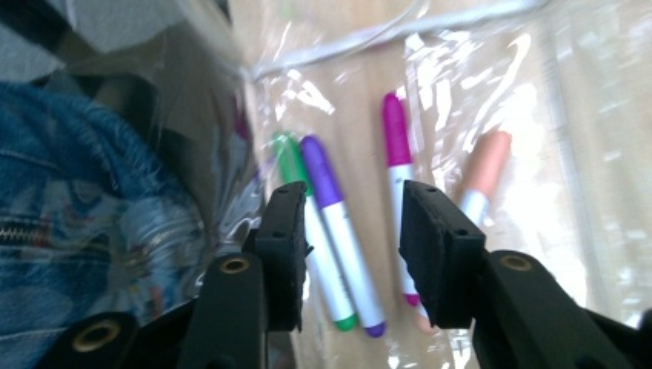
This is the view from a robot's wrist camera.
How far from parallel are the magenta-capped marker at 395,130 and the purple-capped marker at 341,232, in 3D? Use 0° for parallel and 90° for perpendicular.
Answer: 13 deg.
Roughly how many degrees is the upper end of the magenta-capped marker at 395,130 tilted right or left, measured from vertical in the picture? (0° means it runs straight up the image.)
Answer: Left by 8 deg.
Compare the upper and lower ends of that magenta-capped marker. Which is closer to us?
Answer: Lower.
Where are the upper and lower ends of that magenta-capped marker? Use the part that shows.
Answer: 390,94 and 400,165
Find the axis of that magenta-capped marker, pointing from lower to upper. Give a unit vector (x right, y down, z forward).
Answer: x=-0.11, y=-0.99, z=0.09
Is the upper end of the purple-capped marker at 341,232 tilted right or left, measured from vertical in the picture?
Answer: Left.
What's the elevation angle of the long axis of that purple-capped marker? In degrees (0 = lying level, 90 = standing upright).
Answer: 0 deg.
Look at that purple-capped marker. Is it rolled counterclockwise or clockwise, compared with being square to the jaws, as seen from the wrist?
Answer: Counterclockwise.
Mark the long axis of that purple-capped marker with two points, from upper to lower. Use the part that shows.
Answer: 308,136 and 378,337
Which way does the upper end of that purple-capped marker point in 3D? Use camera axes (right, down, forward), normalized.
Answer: x=-0.33, y=-0.94, z=0.02
